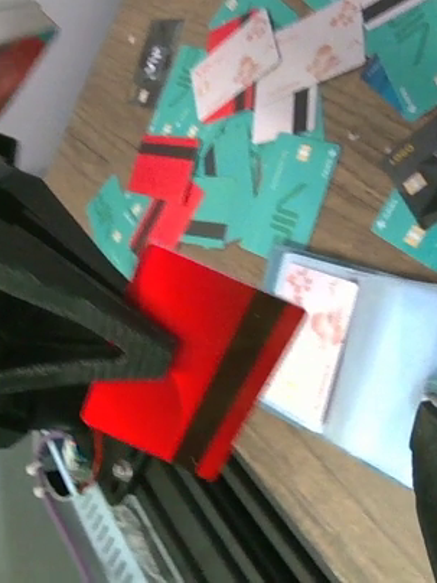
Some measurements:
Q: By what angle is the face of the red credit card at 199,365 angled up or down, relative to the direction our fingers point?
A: 1 degree down.
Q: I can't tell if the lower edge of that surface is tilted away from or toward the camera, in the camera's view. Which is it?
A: Away.
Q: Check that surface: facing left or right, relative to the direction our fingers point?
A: Left.
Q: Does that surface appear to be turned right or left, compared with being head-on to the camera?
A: Left.
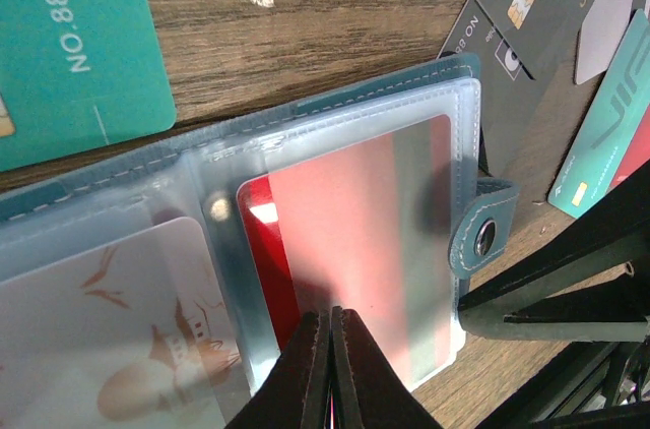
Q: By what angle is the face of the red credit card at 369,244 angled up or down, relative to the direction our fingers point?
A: 3 degrees up.
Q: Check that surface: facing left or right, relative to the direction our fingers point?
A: Right.
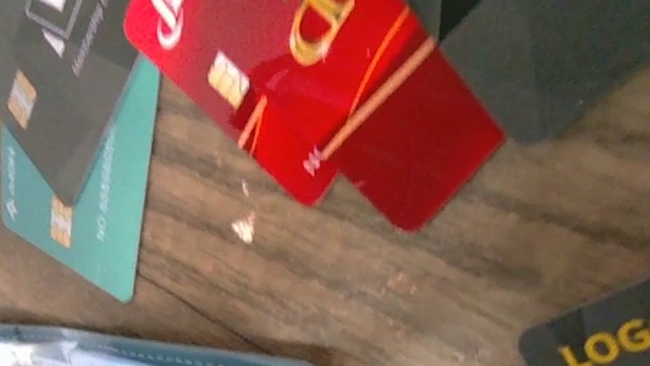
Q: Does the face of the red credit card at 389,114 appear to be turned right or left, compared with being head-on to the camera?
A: Left.
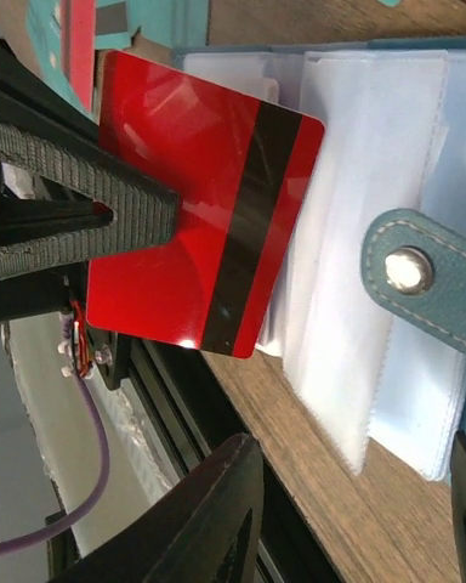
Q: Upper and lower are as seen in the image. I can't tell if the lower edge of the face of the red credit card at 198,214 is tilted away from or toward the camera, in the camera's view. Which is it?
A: Away.
